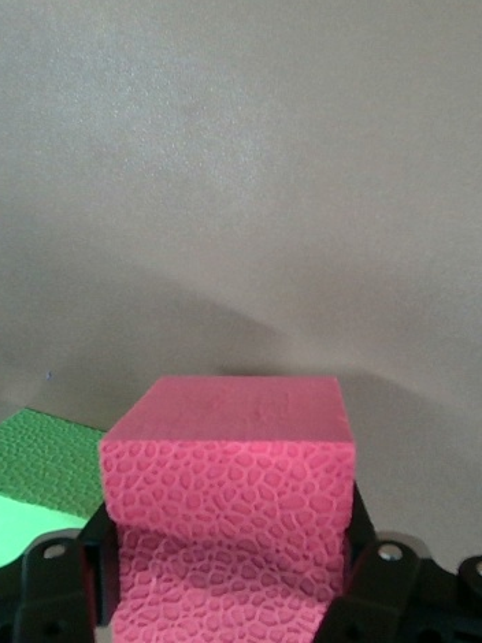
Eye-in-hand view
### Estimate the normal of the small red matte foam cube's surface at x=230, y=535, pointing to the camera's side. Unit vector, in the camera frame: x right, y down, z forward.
x=-0.09, y=0.15, z=-0.99

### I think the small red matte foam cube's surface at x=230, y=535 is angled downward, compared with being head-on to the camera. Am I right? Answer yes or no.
yes

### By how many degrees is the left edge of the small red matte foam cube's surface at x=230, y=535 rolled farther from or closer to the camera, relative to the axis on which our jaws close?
2 degrees farther

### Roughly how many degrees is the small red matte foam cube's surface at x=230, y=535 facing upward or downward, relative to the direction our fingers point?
3 degrees down

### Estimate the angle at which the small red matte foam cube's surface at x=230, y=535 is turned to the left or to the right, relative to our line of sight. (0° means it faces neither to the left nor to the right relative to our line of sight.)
7 degrees left

